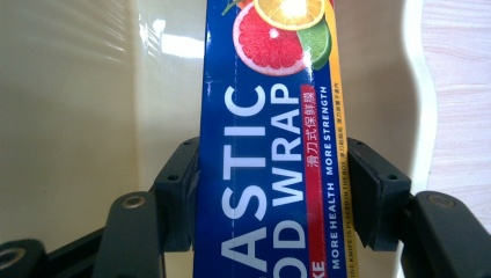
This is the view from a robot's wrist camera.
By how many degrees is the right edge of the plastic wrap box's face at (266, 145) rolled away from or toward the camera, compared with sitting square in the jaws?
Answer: Away by 2°.
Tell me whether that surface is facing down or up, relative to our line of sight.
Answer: Up.
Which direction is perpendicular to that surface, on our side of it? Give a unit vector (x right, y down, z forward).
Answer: (0.03, -0.19, -0.98)
